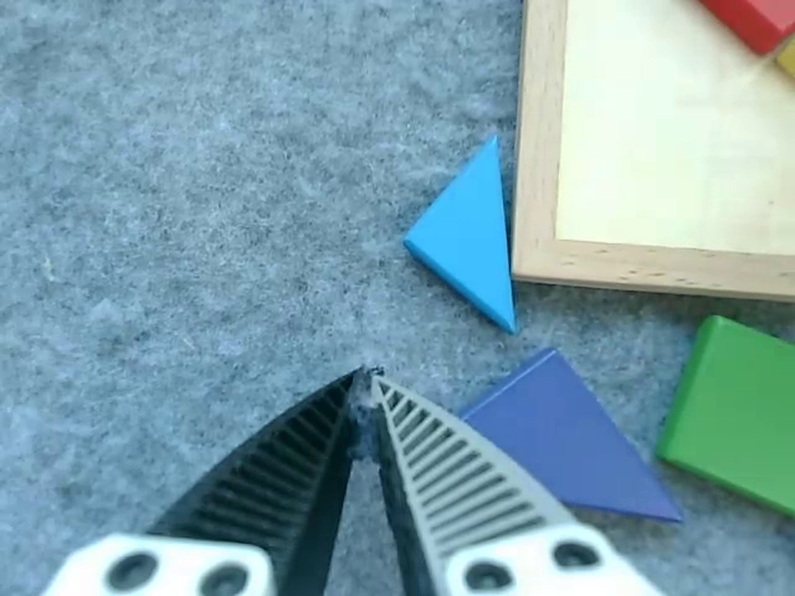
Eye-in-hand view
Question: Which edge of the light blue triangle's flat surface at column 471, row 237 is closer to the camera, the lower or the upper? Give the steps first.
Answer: Normal (right, down, forward): x=-0.09, y=-0.14, z=-0.99
Result: the lower edge

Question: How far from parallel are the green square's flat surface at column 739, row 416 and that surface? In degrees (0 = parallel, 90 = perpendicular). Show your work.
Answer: Normal (right, down, forward): x=-0.13, y=-0.18, z=-0.98
Other normal: x=-0.09, y=-0.14, z=-0.99
Result: 3°

